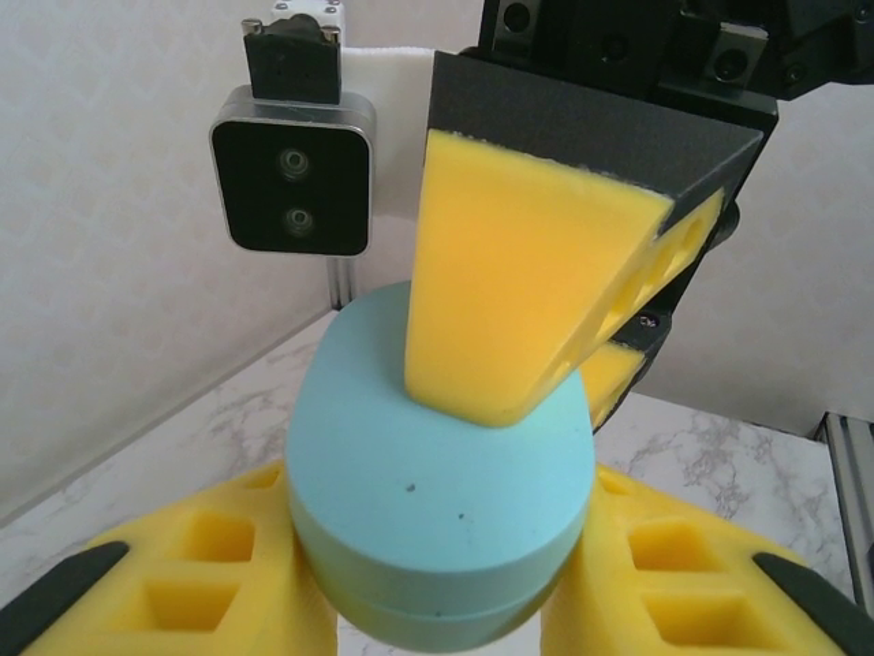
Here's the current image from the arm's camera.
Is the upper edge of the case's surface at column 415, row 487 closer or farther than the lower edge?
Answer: farther
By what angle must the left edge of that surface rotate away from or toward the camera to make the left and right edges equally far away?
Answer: turn it 1 degree away from the camera
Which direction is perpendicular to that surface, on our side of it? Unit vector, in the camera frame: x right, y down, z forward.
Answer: (0.05, -0.74, -0.67)
